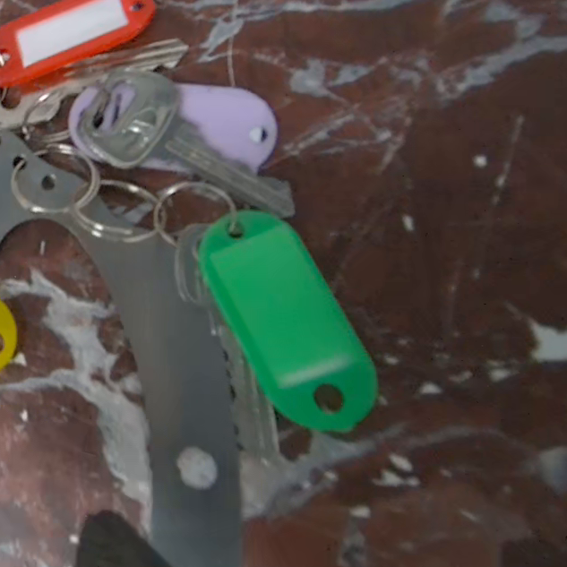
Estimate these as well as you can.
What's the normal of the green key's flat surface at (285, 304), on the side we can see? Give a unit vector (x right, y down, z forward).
(0.18, -0.07, -0.98)
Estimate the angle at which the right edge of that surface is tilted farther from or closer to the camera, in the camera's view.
11° farther.
